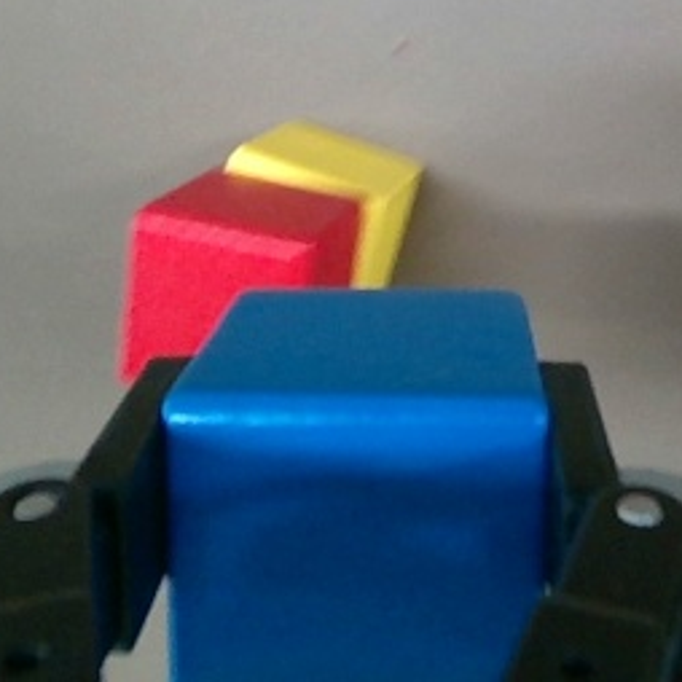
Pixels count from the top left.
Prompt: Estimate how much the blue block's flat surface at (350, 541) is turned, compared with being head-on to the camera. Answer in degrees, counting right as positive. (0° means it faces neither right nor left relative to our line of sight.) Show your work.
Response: Normal (right, down, forward): x=-0.10, y=0.35, z=-0.93
Result: -6

